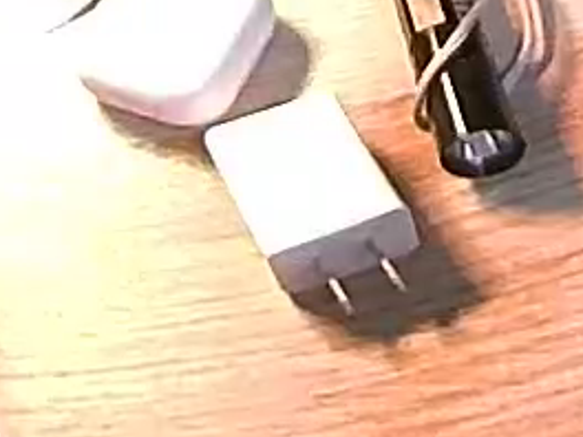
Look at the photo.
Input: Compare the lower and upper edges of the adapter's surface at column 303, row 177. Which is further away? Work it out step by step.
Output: Normal (right, down, forward): [-0.20, -0.52, -0.83]
Result: the upper edge
